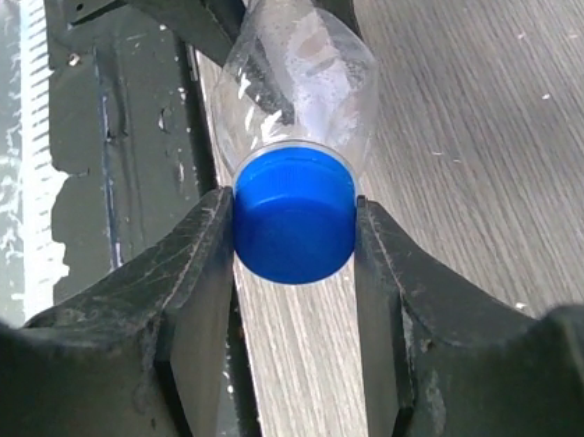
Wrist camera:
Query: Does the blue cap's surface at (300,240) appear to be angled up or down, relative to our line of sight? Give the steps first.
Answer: Normal (right, down, forward): (-0.01, 0.57, -0.82)
Result: Down
